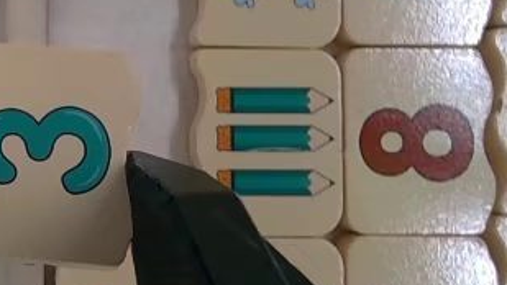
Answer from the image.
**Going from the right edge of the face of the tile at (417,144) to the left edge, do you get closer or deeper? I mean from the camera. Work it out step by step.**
Normal (right, down, forward): [0.35, 0.01, -0.94]
Result: closer

